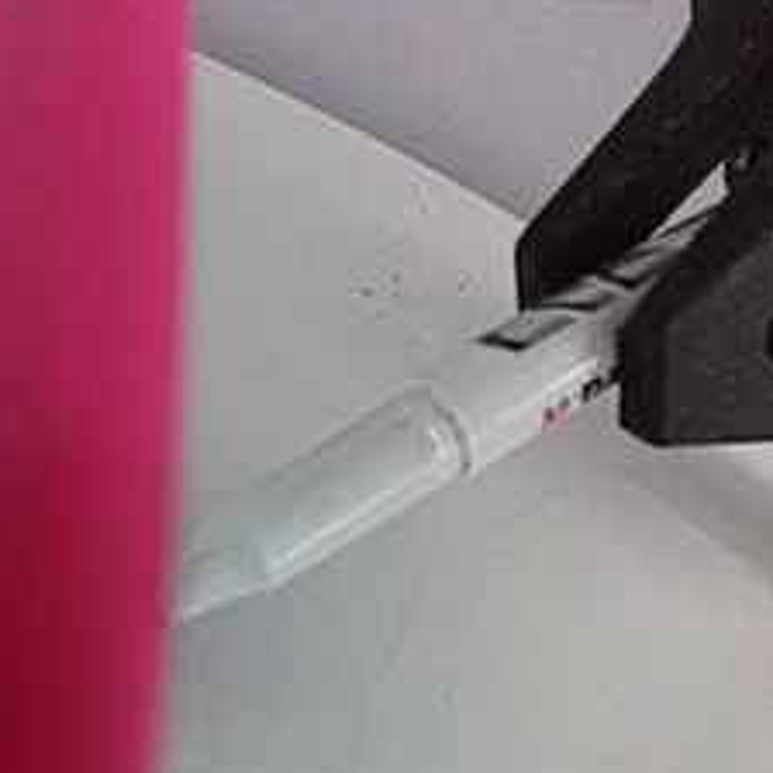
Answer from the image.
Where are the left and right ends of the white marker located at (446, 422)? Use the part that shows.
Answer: (174, 611) and (717, 233)
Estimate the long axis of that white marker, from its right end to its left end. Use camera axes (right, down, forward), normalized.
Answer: (-0.77, 0.52, -0.38)
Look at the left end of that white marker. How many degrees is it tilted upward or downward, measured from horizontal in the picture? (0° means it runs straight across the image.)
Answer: 35° down.
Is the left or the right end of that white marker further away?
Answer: Right.
